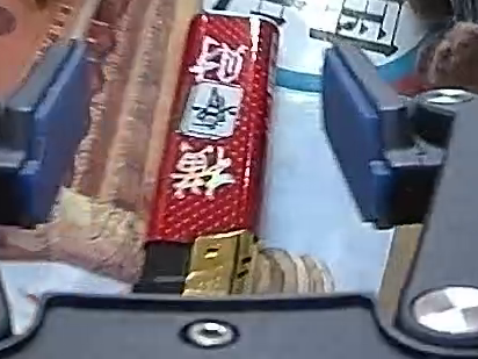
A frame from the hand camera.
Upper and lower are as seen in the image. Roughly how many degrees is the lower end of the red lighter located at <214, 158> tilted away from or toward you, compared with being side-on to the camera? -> toward by 31 deg
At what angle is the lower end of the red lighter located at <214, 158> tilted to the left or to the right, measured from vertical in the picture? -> left by 10 deg
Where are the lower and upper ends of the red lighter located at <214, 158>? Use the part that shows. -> <189, 300> and <237, 13>
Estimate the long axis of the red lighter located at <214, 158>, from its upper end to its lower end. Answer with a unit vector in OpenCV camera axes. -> x=-0.12, y=0.87, z=-0.49
